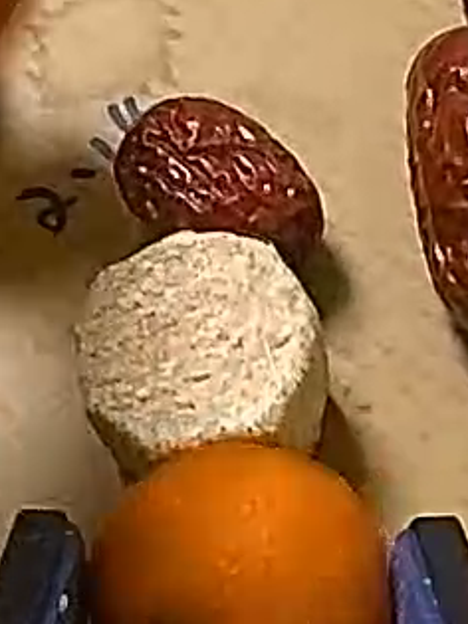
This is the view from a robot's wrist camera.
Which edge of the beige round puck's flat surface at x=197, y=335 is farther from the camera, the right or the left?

The left edge.

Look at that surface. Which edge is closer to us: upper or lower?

The lower edge.

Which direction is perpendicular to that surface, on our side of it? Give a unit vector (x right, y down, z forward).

(-0.20, -0.55, -0.81)

